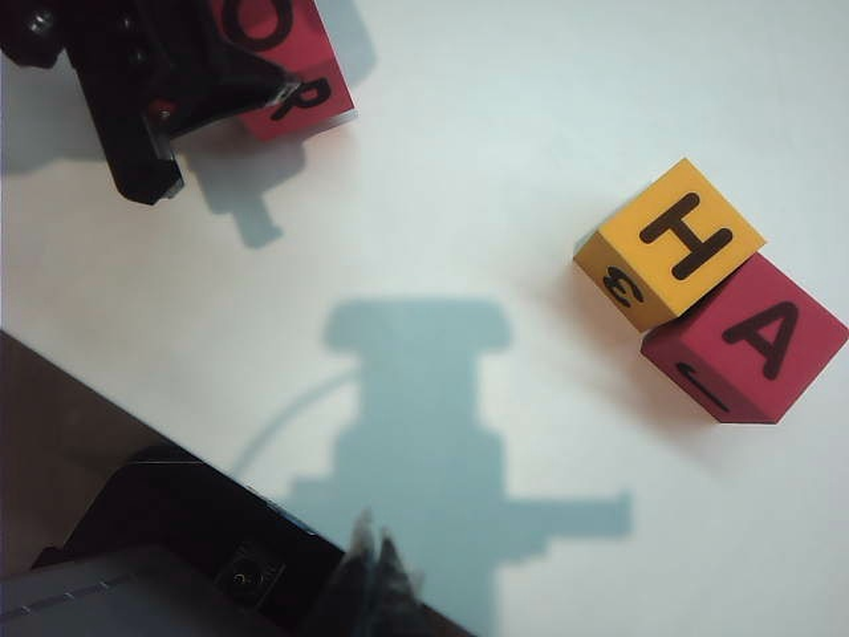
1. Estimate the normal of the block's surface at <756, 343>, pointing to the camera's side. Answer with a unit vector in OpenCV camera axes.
[-0.03, -0.15, -0.99]
